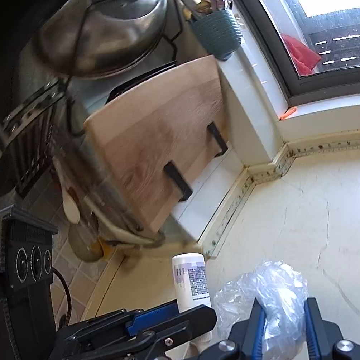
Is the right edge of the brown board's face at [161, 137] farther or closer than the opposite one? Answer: Farther
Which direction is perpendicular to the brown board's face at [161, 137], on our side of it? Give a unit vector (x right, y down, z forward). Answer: x=0.76, y=0.10, z=-0.65
